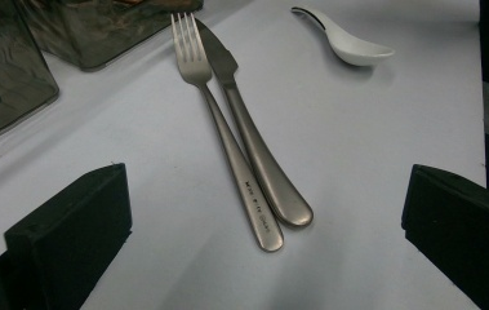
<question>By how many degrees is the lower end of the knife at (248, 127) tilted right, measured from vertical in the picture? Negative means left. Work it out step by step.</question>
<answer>Ends: lower (293, 231); upper (201, 17)
Result: 23</answer>
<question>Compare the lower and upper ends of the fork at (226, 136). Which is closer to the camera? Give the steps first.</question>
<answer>Ends: upper (172, 14); lower (276, 250)
Axis, lower to upper (right, down, forward): x=-0.35, y=-0.75, z=0.57
Result: Lower.</answer>
